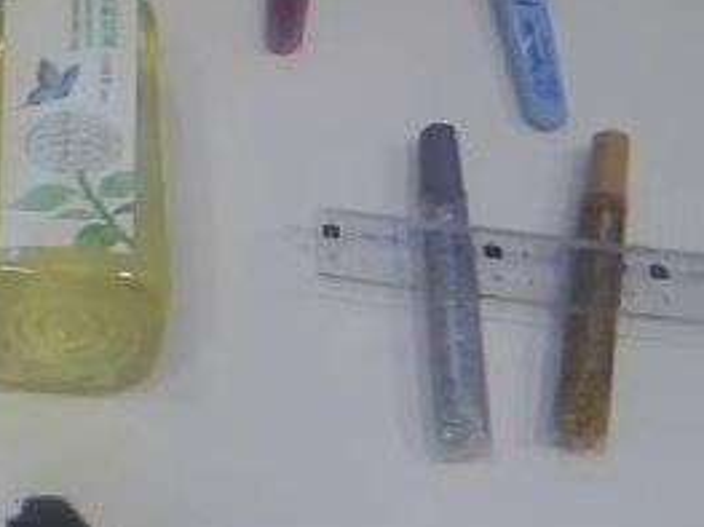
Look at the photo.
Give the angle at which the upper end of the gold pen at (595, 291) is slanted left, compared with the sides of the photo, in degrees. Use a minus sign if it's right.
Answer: -6
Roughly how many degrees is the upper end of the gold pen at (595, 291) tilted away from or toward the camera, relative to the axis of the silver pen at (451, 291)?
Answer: 4 degrees away from the camera
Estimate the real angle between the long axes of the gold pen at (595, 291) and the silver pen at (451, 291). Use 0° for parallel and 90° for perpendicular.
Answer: 12 degrees
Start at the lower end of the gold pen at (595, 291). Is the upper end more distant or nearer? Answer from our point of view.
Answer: More distant
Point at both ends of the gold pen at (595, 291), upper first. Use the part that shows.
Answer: (613, 132) and (578, 450)
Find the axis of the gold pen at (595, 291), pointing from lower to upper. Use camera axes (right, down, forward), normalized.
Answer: (0.17, -0.74, 0.65)
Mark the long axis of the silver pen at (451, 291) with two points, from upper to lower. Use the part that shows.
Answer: (436, 123) and (466, 461)
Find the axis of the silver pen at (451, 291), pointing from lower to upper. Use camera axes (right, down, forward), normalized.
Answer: (-0.02, -0.78, 0.63)
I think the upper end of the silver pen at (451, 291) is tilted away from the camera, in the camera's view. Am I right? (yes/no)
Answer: Yes
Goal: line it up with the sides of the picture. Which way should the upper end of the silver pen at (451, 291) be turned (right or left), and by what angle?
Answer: Turn it 5 degrees right
